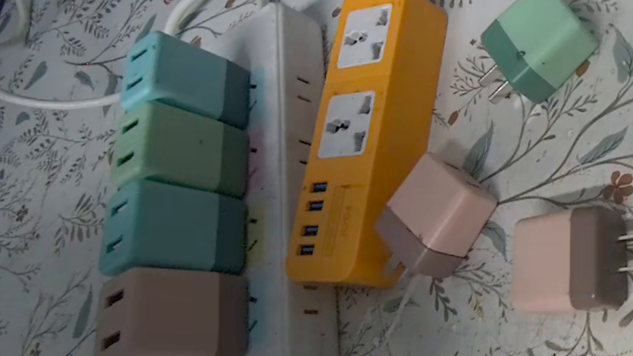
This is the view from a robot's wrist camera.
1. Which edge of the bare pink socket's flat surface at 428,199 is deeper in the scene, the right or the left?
the left edge
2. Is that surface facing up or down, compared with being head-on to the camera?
up
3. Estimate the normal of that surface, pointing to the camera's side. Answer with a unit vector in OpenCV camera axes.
x=-0.75, y=-0.33, z=-0.57
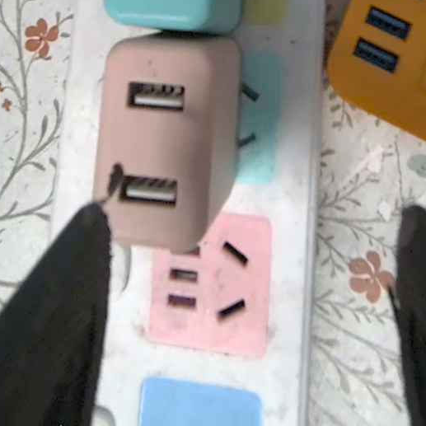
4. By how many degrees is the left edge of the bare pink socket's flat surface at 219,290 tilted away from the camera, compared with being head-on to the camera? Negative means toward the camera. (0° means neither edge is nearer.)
10
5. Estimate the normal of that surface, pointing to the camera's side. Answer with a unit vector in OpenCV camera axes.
x=-0.17, y=0.26, z=-0.95
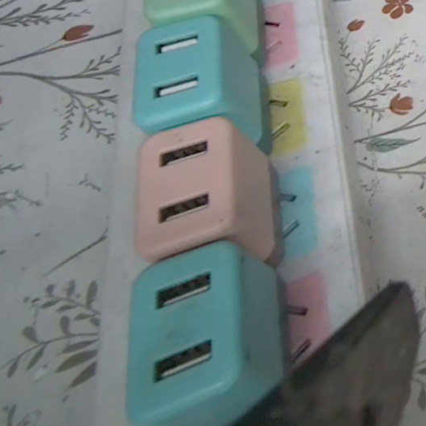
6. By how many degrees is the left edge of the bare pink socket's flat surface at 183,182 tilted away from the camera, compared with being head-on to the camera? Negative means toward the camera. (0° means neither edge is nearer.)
26
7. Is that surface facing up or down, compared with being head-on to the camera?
up
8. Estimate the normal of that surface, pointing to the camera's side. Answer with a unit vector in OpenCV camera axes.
x=-0.38, y=-0.37, z=-0.85
